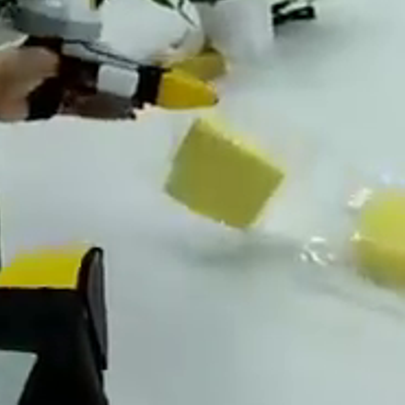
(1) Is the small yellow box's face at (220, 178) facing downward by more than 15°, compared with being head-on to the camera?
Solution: yes
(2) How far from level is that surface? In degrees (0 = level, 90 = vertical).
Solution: 81°
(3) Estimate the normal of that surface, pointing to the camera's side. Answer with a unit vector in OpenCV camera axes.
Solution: x=-0.17, y=0.49, z=-0.85
